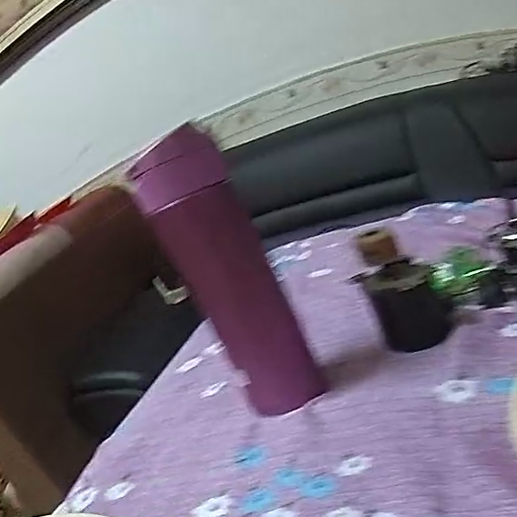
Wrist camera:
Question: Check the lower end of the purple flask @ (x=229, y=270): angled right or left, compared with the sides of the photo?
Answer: right

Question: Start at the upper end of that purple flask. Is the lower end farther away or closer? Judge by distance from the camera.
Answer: farther away

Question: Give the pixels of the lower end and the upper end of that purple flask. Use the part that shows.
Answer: (x=297, y=409) and (x=151, y=139)

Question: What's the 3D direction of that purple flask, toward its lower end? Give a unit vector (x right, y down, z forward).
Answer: x=0.41, y=0.90, z=0.14

